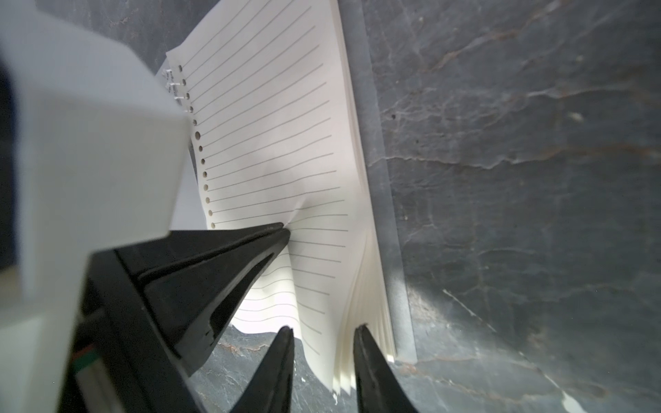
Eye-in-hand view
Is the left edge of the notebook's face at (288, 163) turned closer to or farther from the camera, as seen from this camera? Farther
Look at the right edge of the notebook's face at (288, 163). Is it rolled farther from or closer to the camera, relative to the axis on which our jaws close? Closer
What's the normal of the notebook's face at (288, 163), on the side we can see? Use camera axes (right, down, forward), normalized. x=-0.52, y=0.15, z=-0.84
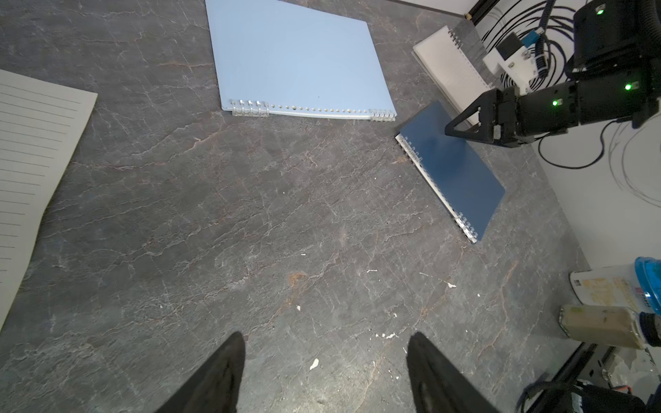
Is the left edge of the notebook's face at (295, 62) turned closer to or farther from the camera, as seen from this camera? Closer
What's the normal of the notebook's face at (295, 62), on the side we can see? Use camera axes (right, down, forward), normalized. x=0.39, y=-0.30, z=-0.87
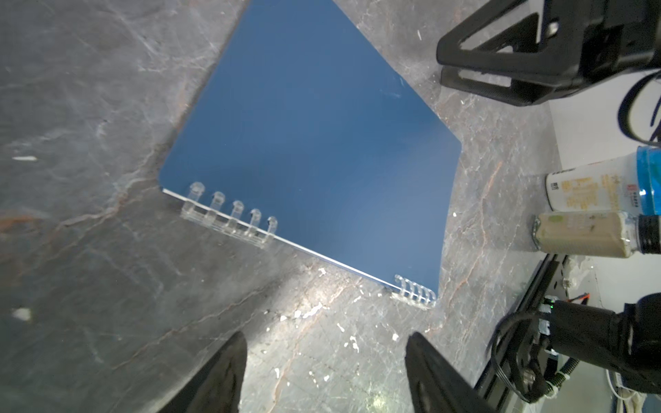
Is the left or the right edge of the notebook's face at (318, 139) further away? Right
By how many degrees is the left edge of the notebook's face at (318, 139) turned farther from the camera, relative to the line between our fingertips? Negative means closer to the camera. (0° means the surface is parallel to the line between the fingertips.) -33
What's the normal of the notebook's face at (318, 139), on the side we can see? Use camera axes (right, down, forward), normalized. x=0.54, y=-0.08, z=-0.84
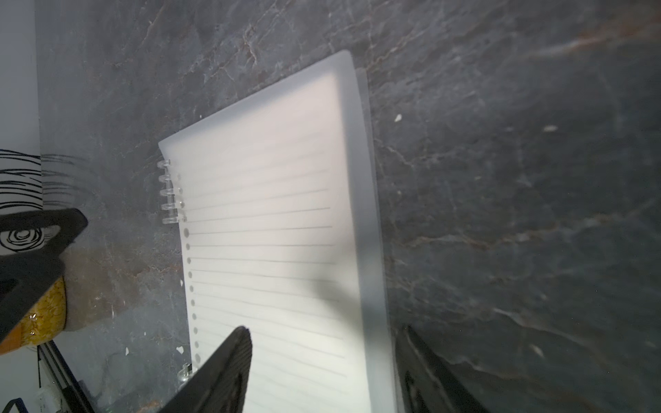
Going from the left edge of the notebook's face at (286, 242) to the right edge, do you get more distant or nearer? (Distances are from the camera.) Nearer
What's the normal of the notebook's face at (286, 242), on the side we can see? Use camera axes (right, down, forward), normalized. x=-0.48, y=0.06, z=-0.88
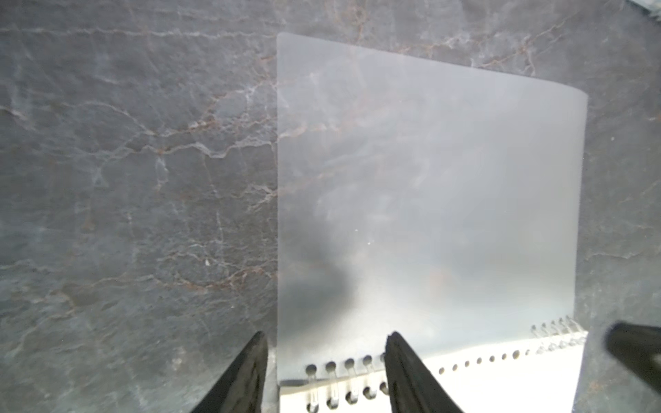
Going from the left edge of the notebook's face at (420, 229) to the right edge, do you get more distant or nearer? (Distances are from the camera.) More distant
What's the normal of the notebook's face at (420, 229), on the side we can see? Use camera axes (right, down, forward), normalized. x=0.28, y=0.05, z=-0.96
